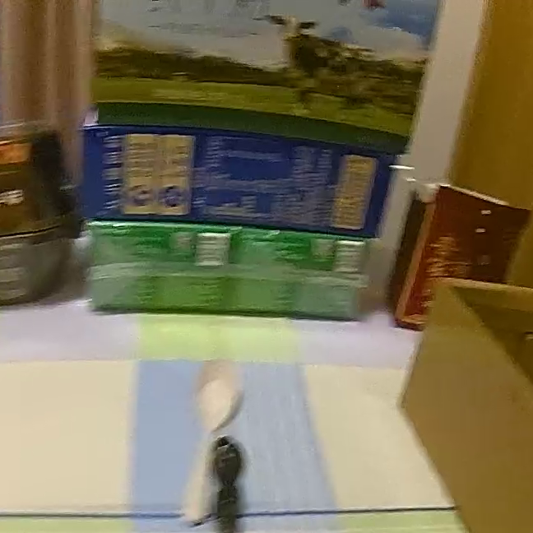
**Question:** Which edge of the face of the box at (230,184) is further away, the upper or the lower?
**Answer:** lower

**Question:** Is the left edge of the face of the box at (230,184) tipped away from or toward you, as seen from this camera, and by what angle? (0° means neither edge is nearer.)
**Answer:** 6° toward

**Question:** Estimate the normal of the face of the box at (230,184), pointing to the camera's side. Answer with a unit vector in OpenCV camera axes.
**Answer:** x=0.15, y=0.45, z=-0.88

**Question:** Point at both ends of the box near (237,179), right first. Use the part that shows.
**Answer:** (390,198) and (82,175)

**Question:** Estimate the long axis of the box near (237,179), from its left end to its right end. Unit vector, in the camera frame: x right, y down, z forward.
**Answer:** x=0.98, y=0.06, z=0.20

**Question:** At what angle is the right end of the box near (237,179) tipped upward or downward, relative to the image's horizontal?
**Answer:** 4° down

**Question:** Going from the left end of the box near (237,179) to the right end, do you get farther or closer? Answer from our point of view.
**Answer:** farther

